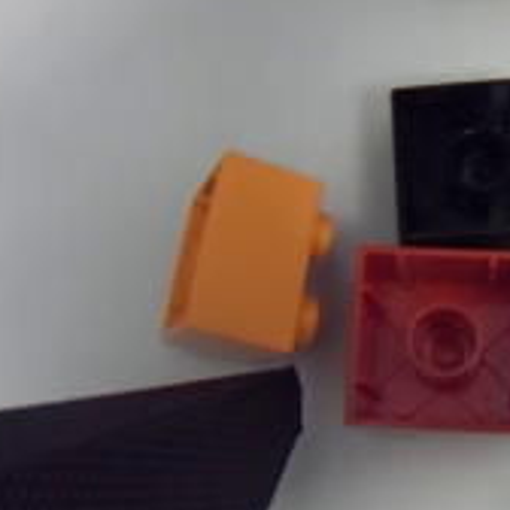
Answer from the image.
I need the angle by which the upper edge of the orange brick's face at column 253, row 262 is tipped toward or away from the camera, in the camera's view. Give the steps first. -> Normal (right, down, forward): [0.22, -0.22, -0.95]
Result: Away from the camera by 12 deg
